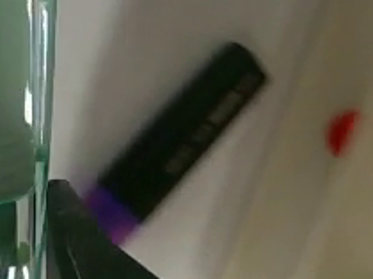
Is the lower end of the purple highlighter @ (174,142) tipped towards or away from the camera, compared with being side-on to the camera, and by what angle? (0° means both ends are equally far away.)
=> 8 deg towards
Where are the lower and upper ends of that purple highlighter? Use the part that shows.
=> (97,226) and (253,55)
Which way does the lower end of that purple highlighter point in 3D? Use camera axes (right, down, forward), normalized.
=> x=-0.66, y=0.74, z=-0.15
